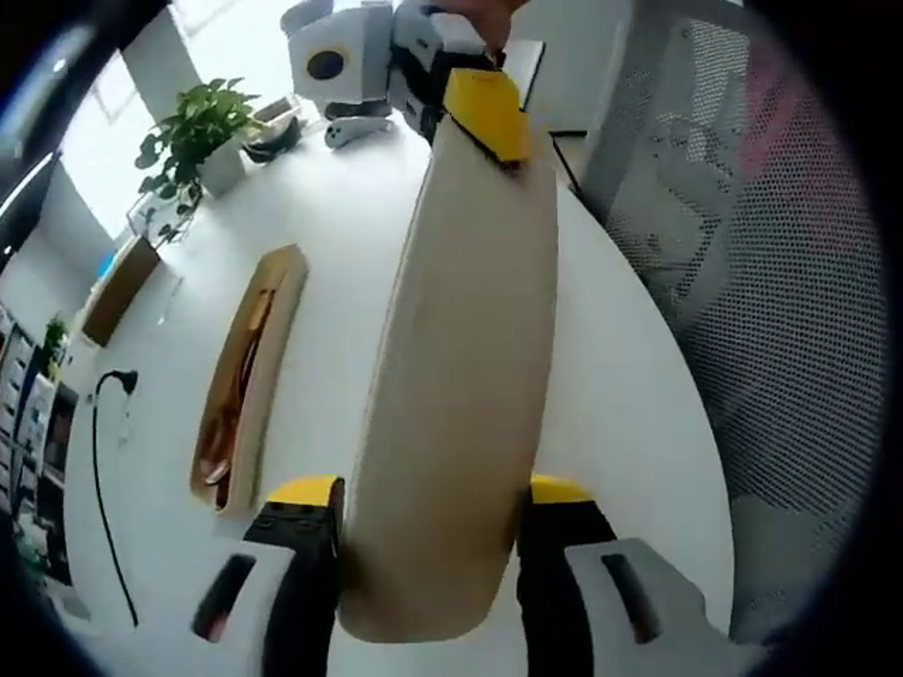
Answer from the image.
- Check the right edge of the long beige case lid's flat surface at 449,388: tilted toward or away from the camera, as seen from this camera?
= away from the camera
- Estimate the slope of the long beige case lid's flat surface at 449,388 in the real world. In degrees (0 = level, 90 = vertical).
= 35 degrees
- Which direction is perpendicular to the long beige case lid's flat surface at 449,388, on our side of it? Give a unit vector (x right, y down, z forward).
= x=0.24, y=-0.10, z=-0.96
